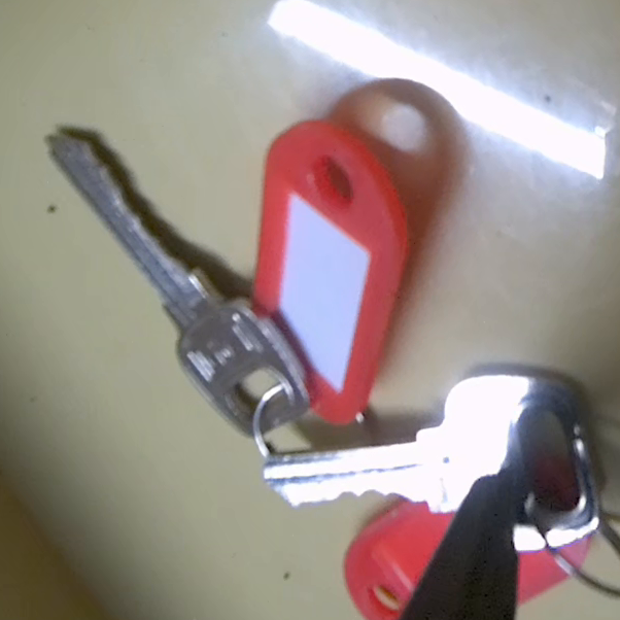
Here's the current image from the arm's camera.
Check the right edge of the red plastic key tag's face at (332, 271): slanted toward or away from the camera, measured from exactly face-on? Toward
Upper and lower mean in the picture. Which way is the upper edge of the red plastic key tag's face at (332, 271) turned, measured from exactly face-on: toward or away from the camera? Toward
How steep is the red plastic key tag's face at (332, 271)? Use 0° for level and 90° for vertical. 3 deg
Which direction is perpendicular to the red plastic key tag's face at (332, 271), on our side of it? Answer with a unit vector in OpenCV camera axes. (-0.54, 0.54, -0.64)
